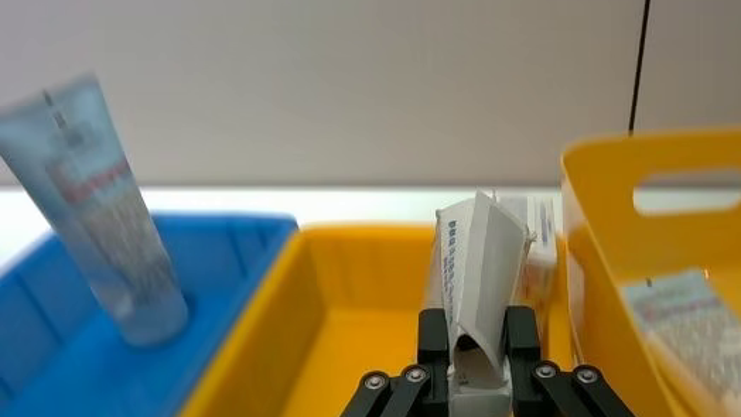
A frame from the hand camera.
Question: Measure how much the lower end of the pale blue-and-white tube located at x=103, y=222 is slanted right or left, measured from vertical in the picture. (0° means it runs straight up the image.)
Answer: Right by 29°

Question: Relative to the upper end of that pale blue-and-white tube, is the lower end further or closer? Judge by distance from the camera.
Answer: Further

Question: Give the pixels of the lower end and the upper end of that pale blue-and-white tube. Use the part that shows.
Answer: x=168, y=338 and x=28, y=90

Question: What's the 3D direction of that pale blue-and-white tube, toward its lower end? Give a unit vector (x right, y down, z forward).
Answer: x=0.11, y=0.80, z=0.59

